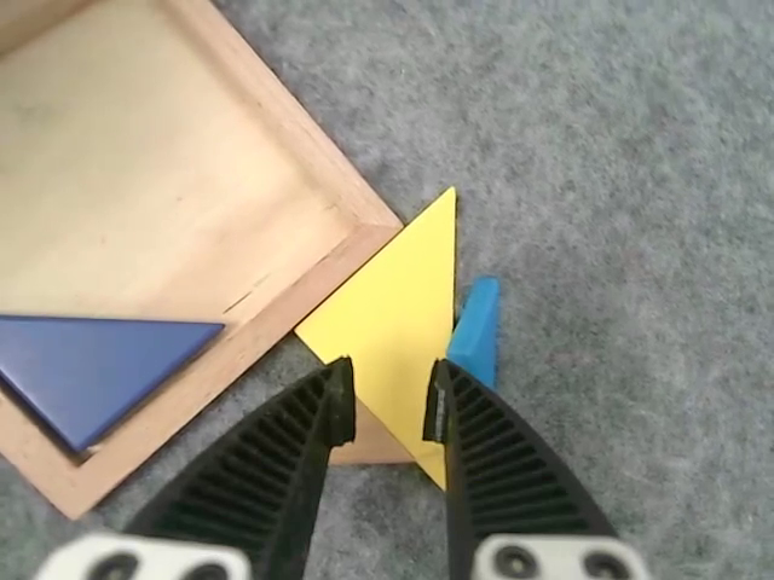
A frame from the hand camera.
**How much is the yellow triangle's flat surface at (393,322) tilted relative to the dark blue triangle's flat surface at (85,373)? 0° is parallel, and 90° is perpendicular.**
3 degrees

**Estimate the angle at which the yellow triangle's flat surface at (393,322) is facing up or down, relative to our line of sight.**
3 degrees up

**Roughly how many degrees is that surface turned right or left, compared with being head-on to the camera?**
13 degrees right

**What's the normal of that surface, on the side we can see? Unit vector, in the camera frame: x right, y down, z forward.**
(0.21, -0.10, -0.97)

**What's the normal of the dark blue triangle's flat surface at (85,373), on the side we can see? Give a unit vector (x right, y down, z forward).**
(0.24, -0.13, -0.96)

